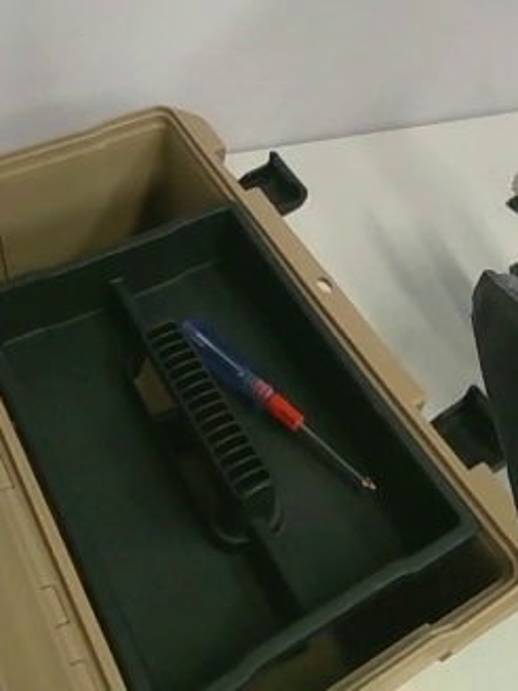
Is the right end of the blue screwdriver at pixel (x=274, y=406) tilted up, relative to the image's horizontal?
no
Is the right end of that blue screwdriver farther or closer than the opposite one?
closer
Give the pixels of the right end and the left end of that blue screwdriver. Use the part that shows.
(x=375, y=490) and (x=179, y=327)
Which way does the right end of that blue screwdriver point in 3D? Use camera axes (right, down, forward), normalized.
[0.75, 0.59, -0.28]
